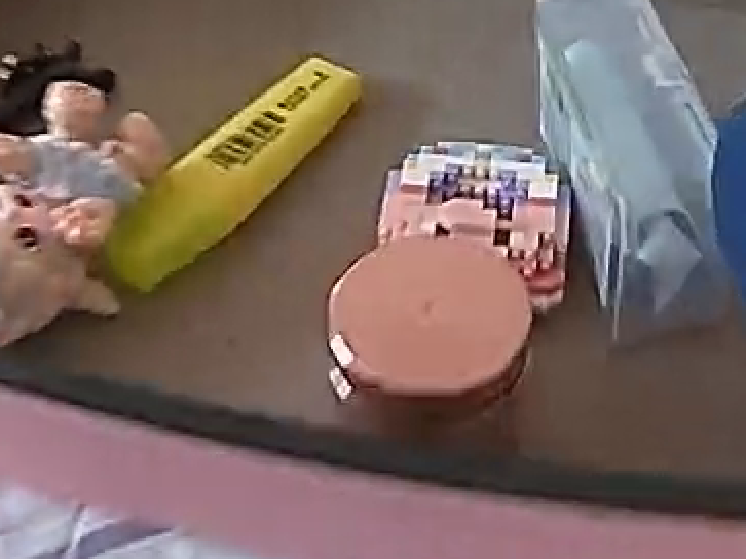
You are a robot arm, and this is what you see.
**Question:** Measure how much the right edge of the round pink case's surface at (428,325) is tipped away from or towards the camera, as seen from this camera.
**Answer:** 0°

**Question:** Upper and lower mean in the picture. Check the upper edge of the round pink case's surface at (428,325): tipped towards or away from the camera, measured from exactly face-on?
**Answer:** away from the camera

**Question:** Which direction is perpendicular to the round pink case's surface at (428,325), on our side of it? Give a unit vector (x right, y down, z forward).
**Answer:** (-0.02, -0.61, -0.79)

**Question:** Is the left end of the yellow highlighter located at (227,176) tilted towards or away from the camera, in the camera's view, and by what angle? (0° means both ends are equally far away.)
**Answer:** 34° towards the camera

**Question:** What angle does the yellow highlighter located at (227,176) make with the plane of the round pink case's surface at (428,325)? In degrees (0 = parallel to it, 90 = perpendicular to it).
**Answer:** 5°

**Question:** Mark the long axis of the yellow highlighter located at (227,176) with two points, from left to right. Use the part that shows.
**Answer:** (103,282) and (349,67)

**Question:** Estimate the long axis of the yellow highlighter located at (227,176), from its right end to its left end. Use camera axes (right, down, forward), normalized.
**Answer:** (-0.55, 0.61, -0.57)

